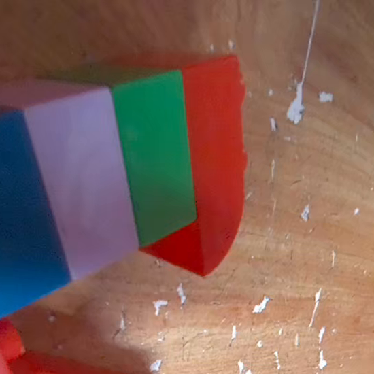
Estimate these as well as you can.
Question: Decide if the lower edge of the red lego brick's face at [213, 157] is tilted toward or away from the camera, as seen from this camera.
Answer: Away.

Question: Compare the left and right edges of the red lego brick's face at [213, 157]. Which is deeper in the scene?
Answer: Right.

